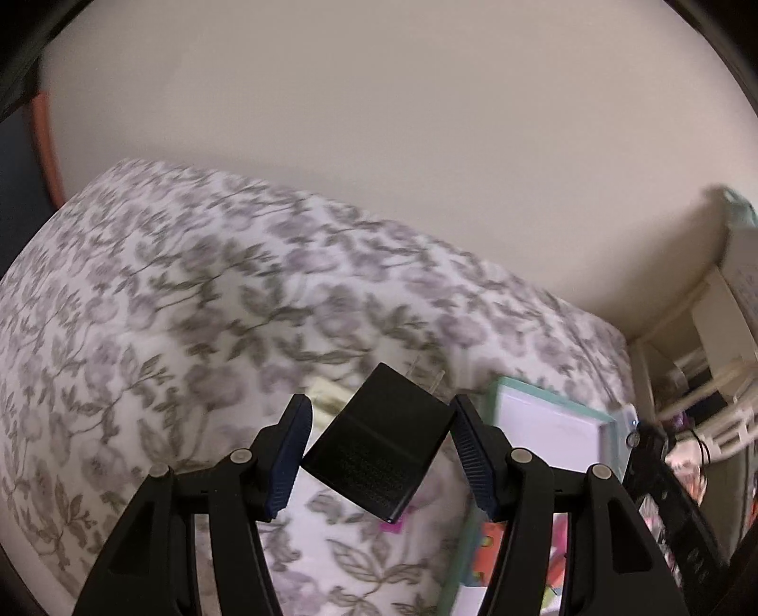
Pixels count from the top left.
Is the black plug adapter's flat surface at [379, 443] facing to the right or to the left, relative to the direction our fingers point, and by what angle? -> 4° to the right.
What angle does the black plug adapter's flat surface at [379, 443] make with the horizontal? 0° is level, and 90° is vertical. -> 10°.
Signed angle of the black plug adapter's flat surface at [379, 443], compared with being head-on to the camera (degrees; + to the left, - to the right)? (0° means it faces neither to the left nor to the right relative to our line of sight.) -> -4
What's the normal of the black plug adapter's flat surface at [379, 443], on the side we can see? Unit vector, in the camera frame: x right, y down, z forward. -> [0.07, -0.52, -0.85]
